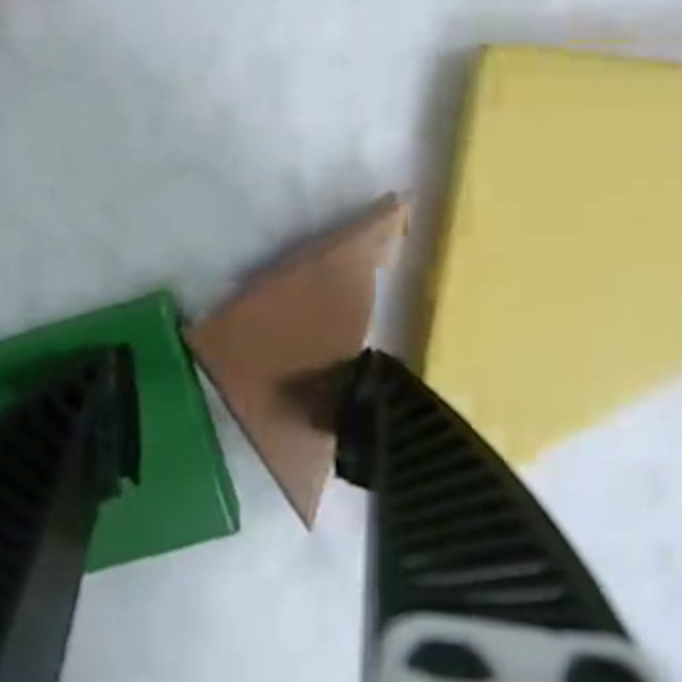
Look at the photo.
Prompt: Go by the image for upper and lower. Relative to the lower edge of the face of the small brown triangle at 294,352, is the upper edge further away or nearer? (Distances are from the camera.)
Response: Nearer.

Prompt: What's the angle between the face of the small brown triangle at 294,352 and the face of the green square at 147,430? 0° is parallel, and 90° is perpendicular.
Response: 2 degrees.

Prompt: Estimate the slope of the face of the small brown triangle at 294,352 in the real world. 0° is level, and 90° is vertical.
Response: 1 degree.

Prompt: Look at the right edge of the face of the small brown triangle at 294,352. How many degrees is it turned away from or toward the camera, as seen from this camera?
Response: 2 degrees away.

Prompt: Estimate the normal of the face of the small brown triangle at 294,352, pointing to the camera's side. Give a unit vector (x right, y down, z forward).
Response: (0.08, 0.31, -0.95)

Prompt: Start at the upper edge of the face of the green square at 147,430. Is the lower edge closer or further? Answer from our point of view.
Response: Further.

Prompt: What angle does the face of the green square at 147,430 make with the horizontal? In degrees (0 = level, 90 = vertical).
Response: 2 degrees.

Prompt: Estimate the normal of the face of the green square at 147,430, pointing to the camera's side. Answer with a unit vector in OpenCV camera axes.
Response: (0.06, 0.30, -0.95)

